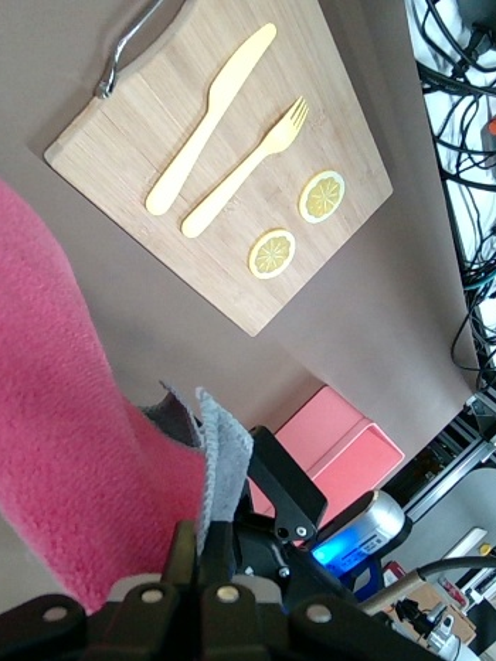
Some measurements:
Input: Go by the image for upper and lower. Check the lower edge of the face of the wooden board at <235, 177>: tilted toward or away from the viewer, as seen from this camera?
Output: Away from the viewer
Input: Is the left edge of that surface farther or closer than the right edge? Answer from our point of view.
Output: Closer
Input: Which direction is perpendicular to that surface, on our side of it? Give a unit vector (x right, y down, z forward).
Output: x=0.57, y=0.58, z=-0.59
